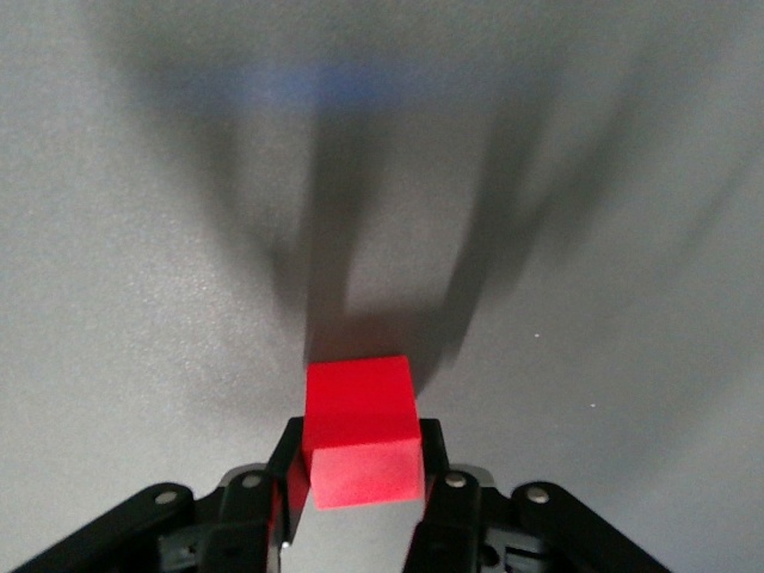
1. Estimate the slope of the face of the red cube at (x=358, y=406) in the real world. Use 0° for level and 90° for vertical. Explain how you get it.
Normal (right, down, forward): x=-0.02, y=-0.85, z=-0.53
Up: x=0.12, y=0.59, z=-0.80
Result: 85 deg.
